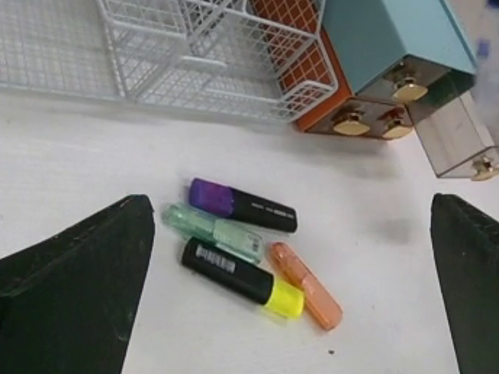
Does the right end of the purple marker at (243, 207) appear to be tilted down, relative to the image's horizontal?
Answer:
Yes
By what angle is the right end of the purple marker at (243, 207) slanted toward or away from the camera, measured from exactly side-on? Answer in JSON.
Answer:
{"direction": "away", "degrees": 36}
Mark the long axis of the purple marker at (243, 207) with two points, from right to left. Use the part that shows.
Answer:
(298, 223) and (188, 192)
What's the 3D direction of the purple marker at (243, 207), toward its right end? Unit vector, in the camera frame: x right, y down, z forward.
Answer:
(0.78, 0.25, 0.58)
